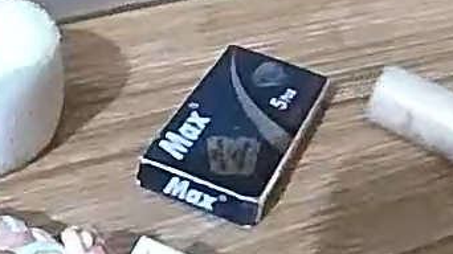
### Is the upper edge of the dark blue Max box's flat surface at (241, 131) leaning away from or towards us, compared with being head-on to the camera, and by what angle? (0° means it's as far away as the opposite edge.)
46° away.

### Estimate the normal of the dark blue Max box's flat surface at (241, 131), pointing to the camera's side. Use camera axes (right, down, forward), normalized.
[0.12, -0.71, -0.69]

